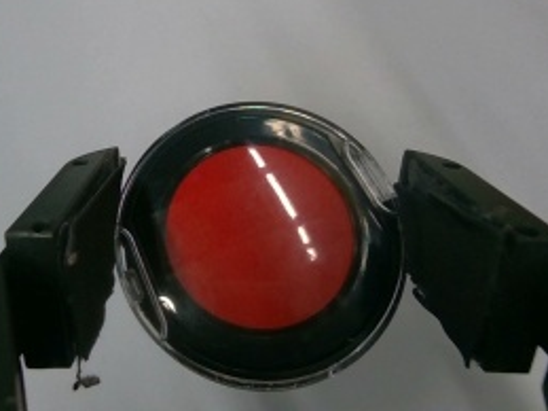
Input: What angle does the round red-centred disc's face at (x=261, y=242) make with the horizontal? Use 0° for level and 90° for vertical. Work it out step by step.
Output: Normal (right, down, forward): x=0.08, y=-0.37, z=-0.92
Up: x=0.07, y=-0.30, z=-0.95
Result: 5 degrees.
